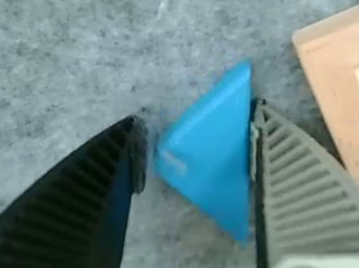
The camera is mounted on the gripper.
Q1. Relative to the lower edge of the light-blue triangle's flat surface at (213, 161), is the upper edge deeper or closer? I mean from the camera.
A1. closer

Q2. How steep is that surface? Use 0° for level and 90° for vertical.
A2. 5 degrees

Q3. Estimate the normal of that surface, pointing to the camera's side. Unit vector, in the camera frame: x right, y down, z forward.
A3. x=-0.02, y=0.47, z=-0.88

